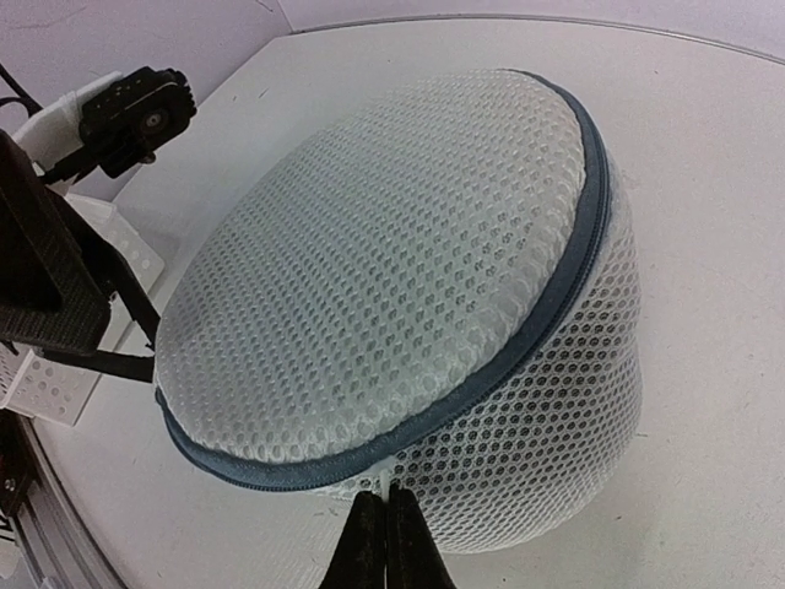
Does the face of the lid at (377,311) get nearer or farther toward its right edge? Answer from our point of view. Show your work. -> Normal (right, down, forward): x=-0.45, y=-0.50, z=-0.74
Result: Nearer.
